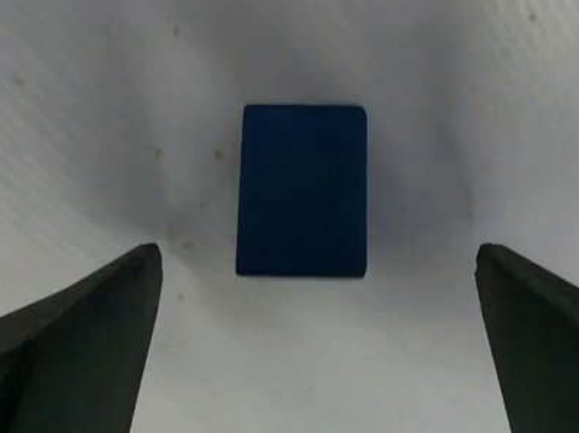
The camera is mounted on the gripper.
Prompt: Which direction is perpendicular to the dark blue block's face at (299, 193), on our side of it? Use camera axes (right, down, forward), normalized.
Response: (-0.02, -0.02, -1.00)

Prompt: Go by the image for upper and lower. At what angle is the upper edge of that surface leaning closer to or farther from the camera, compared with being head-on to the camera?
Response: 3° farther.

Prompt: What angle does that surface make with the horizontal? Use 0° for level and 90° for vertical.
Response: 43°.

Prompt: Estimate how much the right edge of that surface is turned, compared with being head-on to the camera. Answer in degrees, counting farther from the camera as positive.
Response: 0

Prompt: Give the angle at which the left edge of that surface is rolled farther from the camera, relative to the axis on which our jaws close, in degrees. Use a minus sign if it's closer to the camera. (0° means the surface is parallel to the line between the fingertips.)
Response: -3

